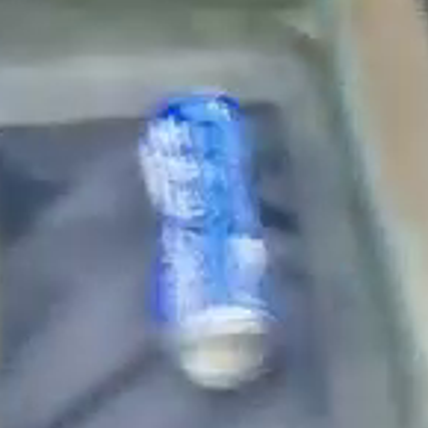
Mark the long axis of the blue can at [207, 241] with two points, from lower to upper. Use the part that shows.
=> [232, 387] and [188, 95]
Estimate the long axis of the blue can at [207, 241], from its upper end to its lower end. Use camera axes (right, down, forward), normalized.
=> [0.12, 0.81, -0.58]
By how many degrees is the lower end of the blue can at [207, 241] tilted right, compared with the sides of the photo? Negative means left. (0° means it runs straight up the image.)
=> 9
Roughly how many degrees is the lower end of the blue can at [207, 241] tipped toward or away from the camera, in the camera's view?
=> 34° toward
